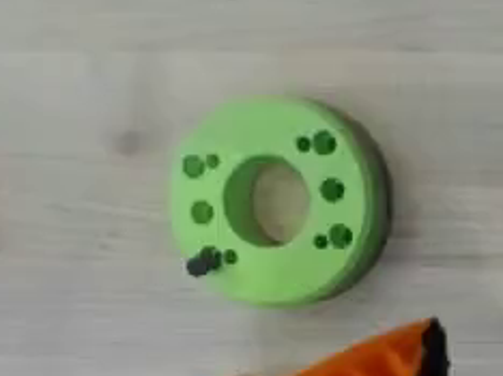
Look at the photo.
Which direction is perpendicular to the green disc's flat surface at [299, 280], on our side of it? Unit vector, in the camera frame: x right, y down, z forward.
(-0.49, -0.06, -0.87)
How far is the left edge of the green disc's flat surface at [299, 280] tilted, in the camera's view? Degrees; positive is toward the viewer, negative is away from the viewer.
-27
